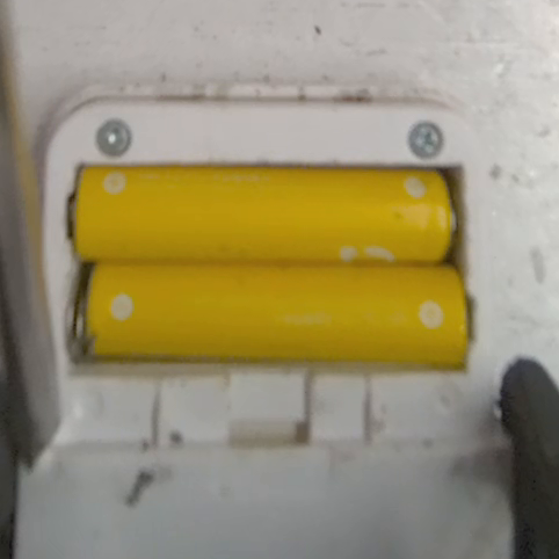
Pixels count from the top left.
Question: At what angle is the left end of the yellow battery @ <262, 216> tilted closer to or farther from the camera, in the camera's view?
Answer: Closer by 5 degrees

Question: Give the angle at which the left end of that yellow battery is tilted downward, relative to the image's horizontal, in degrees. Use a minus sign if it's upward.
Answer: 0

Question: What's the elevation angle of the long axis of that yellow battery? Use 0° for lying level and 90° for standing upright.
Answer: 0 degrees

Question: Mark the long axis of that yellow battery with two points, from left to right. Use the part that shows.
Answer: <73, 216> and <455, 217>

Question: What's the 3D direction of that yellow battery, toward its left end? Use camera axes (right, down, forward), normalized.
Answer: [-0.99, 0.02, -0.10]

